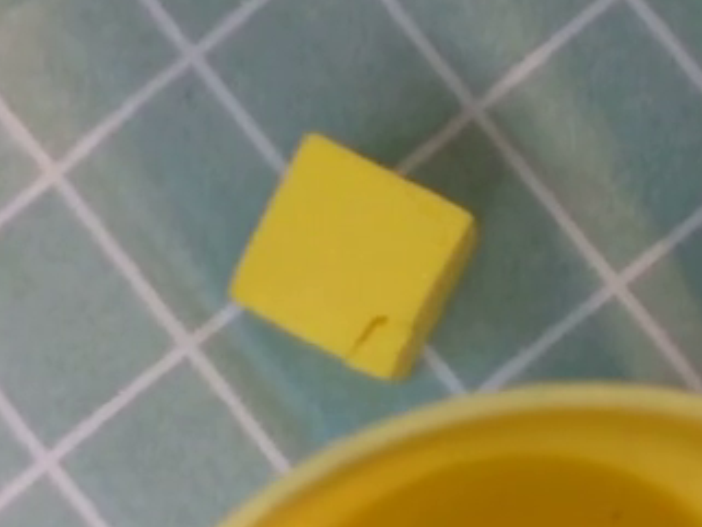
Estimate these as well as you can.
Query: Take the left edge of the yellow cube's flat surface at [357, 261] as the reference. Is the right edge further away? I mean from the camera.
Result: no
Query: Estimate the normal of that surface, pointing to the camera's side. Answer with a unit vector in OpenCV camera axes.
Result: x=-0.15, y=-0.10, z=-0.98
